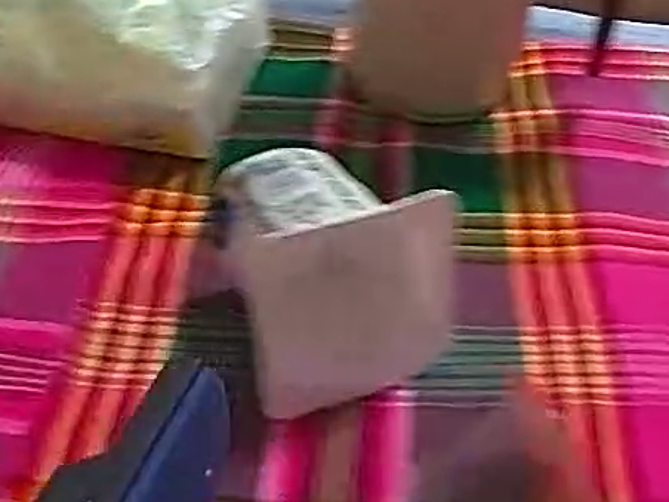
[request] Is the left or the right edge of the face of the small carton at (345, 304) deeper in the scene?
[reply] Right
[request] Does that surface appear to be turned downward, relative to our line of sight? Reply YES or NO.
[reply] YES
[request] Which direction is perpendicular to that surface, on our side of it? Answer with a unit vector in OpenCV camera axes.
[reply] (0.45, 0.46, -0.77)
